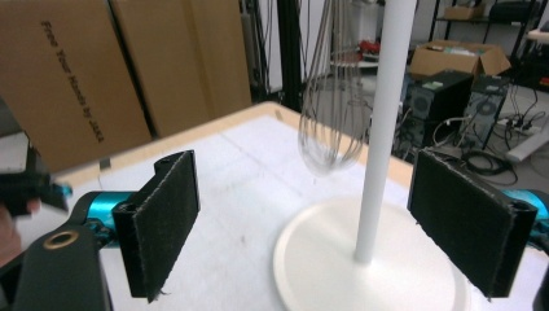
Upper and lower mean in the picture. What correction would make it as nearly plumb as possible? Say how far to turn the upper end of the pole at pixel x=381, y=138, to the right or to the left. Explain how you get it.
Ends: upper x=402, y=0; lower x=361, y=263
Axis, lower to upper (right, down, forward): (-0.06, -0.84, -0.54)
Up: (-0.12, -0.85, -0.52)
Result: Turn it left by 4°.

